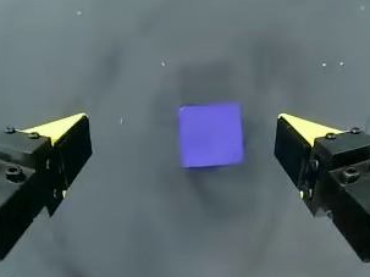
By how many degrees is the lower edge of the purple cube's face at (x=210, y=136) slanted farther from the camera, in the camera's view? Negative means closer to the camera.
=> -4
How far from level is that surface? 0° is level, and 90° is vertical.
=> 0 deg
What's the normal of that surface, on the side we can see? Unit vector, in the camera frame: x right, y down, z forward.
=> (0.01, -0.06, -1.00)
